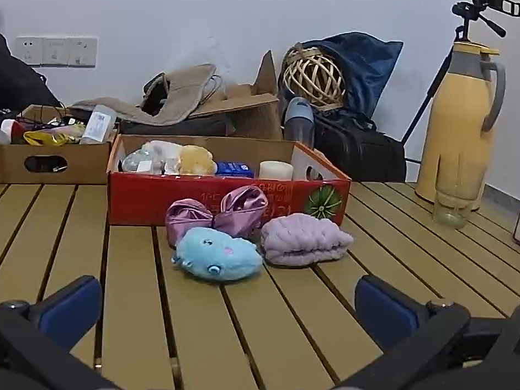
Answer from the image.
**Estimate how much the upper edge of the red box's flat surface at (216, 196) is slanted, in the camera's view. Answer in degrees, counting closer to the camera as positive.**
25

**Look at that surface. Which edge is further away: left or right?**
Right.

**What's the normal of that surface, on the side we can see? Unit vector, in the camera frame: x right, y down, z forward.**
[0.24, 0.41, -0.88]

